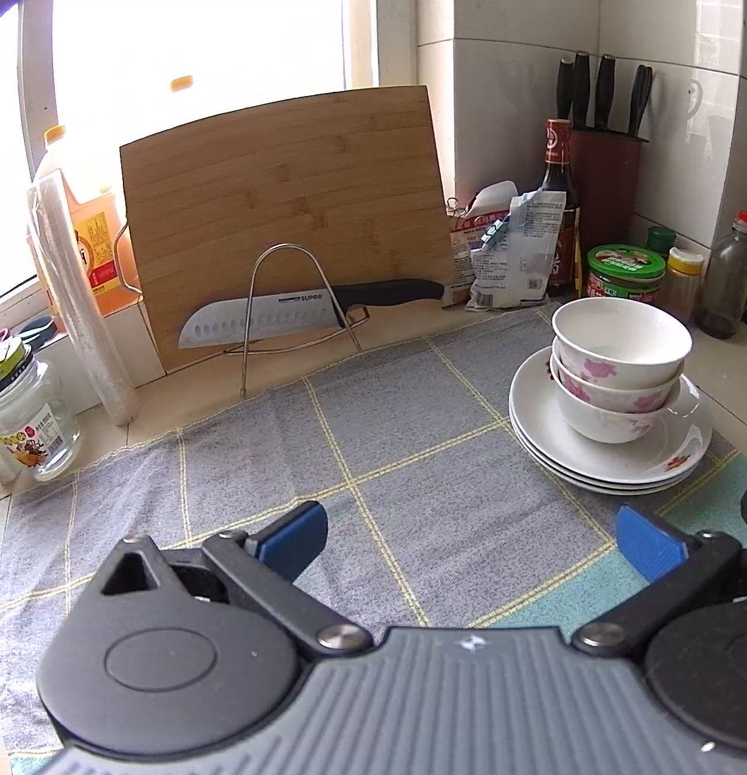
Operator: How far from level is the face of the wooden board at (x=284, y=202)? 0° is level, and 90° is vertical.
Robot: 71 deg.
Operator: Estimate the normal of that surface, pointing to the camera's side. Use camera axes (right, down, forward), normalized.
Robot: x=0.28, y=0.27, z=-0.92
